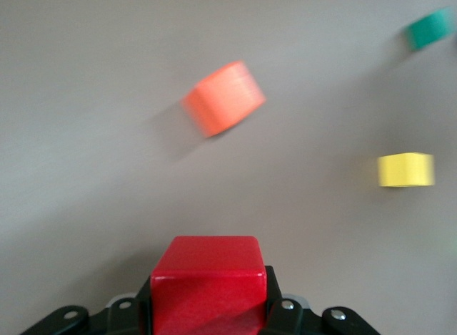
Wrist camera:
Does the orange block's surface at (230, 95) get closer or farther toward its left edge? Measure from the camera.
closer
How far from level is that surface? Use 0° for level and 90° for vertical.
8°
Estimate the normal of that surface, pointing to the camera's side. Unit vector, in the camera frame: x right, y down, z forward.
x=0.45, y=0.03, z=-0.89
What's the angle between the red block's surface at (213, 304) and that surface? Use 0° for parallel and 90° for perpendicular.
26°
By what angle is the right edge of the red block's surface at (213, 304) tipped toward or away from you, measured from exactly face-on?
3° toward
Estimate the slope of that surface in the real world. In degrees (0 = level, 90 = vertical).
29°
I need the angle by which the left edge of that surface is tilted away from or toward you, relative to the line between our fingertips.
1° toward
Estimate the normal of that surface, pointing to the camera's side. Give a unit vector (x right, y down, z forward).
x=0.01, y=0.01, z=-1.00
